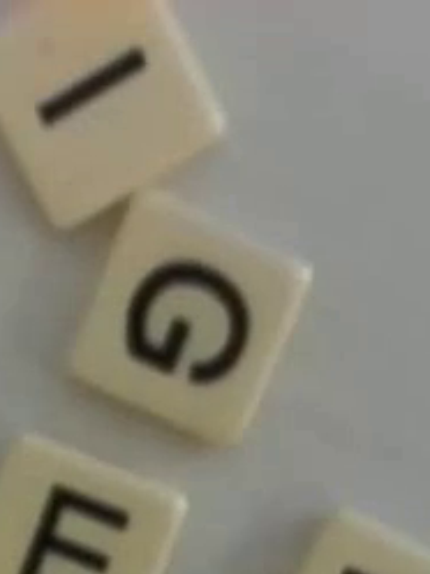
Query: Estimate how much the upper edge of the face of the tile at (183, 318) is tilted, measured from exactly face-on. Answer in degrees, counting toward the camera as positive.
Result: -2
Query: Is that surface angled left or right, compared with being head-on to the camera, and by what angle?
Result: Right by 4°
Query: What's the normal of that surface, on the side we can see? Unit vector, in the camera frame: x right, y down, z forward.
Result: x=0.09, y=-0.04, z=-0.99
